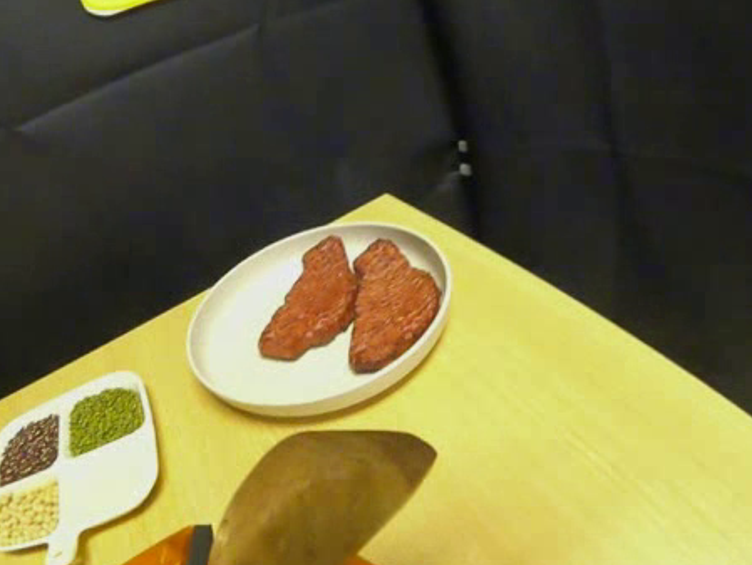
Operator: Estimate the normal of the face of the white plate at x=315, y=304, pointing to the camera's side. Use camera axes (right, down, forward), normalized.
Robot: x=-0.44, y=-0.65, z=-0.62
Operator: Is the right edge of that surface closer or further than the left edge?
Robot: closer
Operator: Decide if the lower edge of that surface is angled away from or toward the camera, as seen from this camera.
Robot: toward the camera
